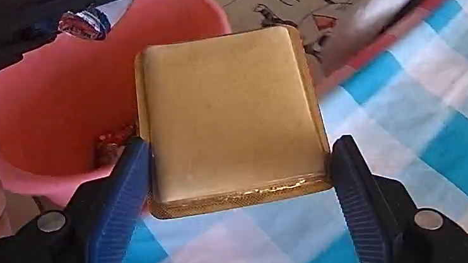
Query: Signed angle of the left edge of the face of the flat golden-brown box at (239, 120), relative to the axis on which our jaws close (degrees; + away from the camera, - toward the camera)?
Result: 1
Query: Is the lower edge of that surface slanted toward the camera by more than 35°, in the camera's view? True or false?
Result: False.
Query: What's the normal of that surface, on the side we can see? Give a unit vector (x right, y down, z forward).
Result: x=-0.04, y=-0.32, z=-0.95
